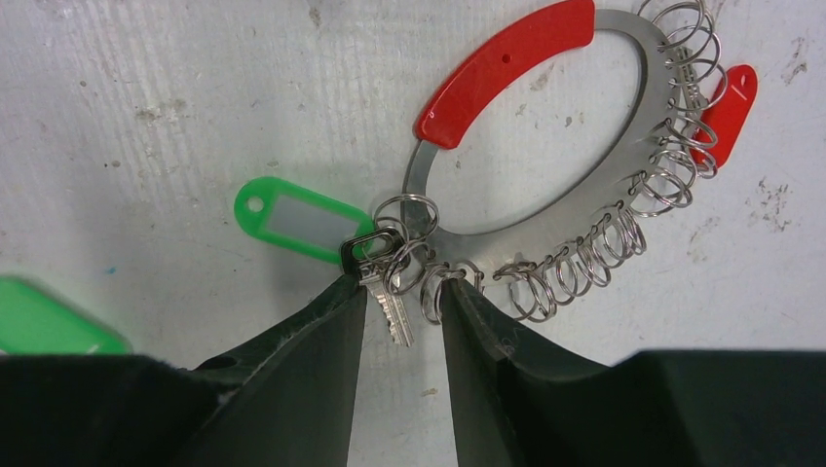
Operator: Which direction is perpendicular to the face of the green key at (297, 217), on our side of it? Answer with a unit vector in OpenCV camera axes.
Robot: (0.32, 0.29, -0.90)
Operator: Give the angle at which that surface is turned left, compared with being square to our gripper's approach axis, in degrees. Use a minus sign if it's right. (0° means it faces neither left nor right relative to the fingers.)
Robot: -21
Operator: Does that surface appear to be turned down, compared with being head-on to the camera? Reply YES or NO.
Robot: YES
